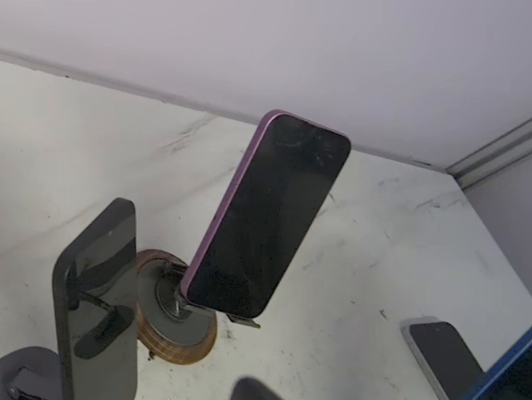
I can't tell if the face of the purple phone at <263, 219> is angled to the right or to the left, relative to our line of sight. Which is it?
Right
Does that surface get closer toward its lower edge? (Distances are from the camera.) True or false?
False
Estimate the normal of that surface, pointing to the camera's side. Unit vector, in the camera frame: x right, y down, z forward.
(0.54, 0.42, -0.73)
